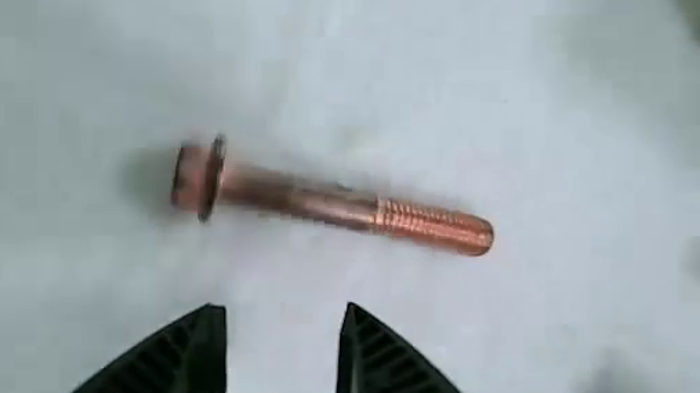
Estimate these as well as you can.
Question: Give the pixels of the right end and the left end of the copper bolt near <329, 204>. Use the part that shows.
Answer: <493, 239> and <175, 171>

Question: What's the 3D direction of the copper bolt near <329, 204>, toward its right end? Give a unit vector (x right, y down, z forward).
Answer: x=0.96, y=0.21, z=0.20

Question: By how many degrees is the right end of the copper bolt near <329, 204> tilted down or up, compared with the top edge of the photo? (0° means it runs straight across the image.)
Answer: 12 degrees down

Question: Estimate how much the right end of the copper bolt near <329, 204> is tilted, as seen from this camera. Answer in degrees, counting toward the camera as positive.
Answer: -11

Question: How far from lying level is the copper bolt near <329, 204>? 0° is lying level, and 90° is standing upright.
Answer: 0 degrees

